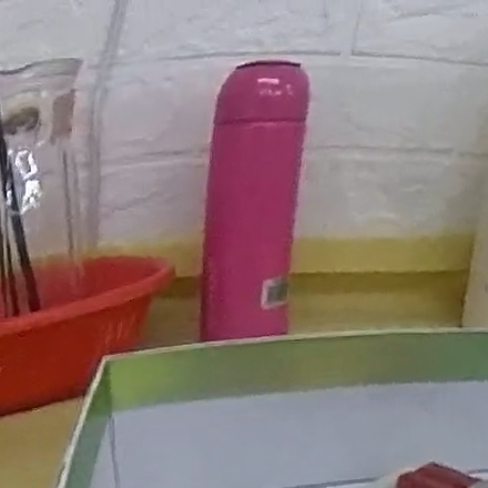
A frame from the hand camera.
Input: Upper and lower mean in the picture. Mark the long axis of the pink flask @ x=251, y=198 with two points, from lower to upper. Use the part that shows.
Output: x=241, y=337 and x=271, y=61
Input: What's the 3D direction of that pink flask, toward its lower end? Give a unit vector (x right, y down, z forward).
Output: x=-0.01, y=0.99, z=0.12
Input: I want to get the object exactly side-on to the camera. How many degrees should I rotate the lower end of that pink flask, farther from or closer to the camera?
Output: turn it closer to the camera by 4°
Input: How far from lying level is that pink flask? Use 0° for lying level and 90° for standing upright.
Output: 87°
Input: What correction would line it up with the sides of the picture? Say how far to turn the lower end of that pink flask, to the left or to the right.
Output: turn it to the right by 6°
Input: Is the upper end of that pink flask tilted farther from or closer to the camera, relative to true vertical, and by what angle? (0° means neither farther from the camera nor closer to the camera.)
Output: farther from the camera by 3°
